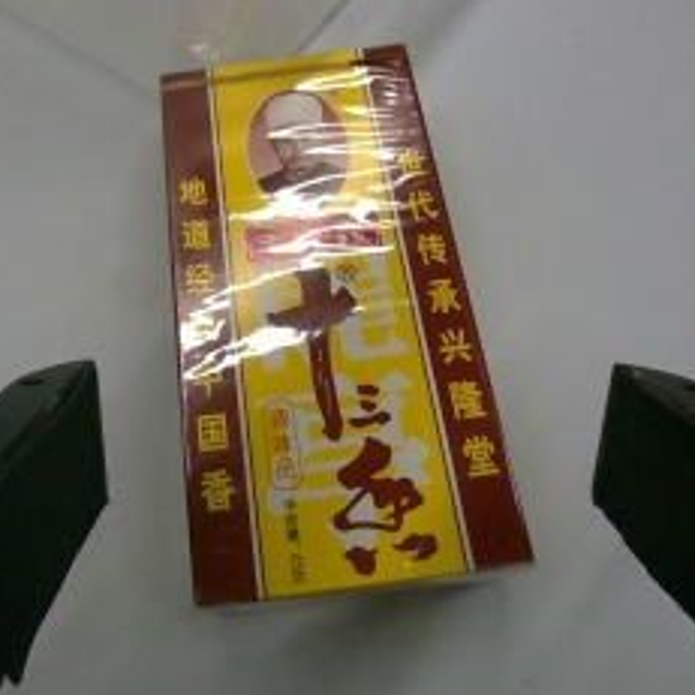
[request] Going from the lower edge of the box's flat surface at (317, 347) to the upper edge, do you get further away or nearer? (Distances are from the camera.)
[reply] Further away
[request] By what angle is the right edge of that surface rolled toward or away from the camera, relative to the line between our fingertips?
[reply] 3° toward
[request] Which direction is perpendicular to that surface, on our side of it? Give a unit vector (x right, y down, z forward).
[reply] [0.03, -0.39, -0.92]
